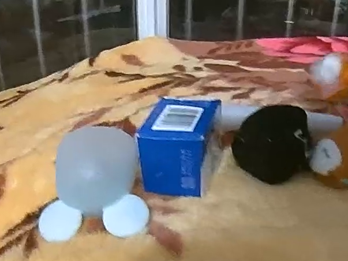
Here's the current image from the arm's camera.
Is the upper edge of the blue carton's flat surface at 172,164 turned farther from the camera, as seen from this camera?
no
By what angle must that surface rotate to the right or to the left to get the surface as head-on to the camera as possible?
turn it to the right by 17 deg
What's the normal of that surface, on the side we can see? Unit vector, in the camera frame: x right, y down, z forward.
(-0.26, 0.40, -0.88)
